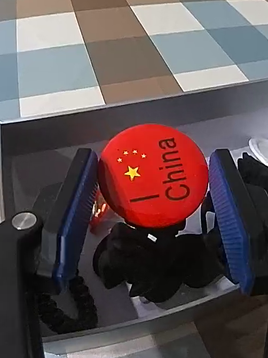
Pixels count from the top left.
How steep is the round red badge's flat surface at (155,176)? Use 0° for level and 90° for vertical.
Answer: 12°.
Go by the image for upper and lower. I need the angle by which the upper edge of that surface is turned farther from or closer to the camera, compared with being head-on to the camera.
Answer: Farther from the camera by 22°.
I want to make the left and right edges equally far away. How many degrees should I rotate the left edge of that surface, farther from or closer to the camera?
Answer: Turn it farther from the camera by 6°.
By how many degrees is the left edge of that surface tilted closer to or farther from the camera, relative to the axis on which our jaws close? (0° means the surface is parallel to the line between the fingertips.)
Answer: Closer to the camera by 4°.
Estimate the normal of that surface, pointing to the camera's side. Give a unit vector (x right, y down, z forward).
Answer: [0.04, -0.36, -0.93]
